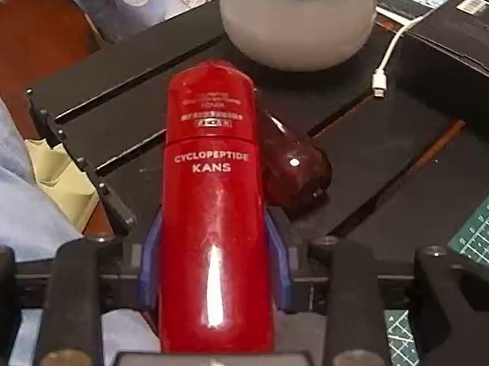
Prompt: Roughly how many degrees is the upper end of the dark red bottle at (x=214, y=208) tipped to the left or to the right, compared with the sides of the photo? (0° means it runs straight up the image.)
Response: 0°

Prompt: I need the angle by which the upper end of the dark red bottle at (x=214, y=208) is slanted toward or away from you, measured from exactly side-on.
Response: away from me by 29°

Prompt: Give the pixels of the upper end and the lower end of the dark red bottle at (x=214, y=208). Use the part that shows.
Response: (x=214, y=61) and (x=214, y=353)

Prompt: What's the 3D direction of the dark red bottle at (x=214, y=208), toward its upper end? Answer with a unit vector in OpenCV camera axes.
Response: (-0.03, -0.87, 0.49)

